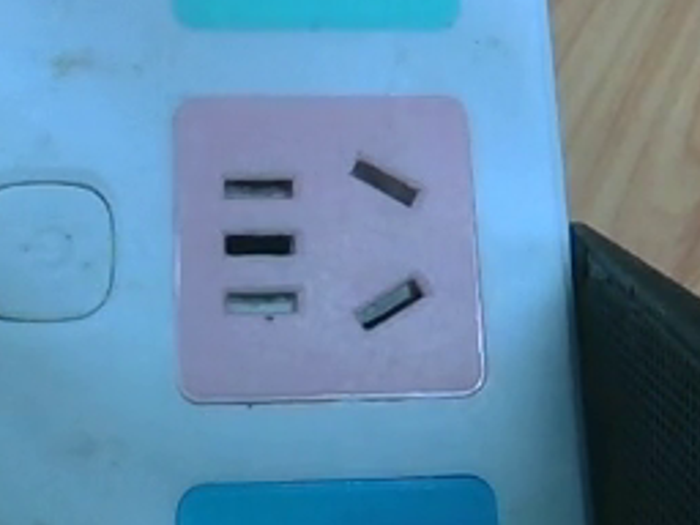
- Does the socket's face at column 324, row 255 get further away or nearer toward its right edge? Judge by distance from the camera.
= Further away
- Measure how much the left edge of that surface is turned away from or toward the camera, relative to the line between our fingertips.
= 5° toward
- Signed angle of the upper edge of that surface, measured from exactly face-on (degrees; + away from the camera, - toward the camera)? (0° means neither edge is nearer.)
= 8
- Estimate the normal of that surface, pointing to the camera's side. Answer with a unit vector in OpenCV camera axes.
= x=0.16, y=-0.14, z=-0.98
